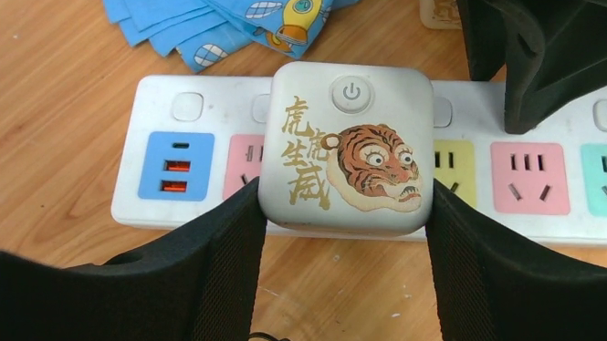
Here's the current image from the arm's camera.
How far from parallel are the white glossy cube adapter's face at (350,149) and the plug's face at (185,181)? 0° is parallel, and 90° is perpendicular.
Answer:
3 degrees
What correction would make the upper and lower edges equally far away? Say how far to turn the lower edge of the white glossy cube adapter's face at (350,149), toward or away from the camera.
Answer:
turn it 16 degrees away from the camera
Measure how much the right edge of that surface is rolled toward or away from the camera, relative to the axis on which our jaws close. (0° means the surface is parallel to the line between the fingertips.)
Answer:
1 degree toward
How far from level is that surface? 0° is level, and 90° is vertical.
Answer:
2 degrees
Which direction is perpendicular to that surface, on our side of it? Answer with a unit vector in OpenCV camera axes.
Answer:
(-0.13, -0.22, -0.97)
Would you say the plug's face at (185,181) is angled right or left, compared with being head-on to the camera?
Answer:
left
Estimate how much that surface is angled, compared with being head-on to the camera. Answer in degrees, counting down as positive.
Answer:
-11
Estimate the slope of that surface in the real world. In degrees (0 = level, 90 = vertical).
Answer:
2 degrees
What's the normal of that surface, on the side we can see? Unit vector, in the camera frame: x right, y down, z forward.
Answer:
(-0.18, -0.19, -0.97)
